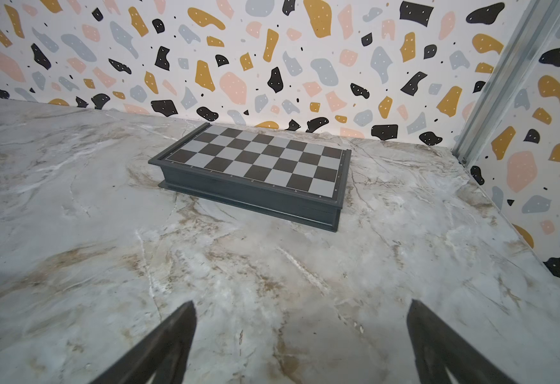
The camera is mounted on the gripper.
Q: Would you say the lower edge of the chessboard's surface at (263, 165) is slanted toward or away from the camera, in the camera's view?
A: Toward the camera
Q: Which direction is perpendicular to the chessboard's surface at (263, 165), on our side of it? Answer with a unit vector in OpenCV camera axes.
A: x=-0.01, y=-0.77, z=-0.64
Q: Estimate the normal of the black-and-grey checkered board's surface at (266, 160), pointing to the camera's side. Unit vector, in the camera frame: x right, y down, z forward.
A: x=0.00, y=-0.77, z=-0.64
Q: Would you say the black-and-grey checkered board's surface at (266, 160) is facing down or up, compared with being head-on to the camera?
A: Up
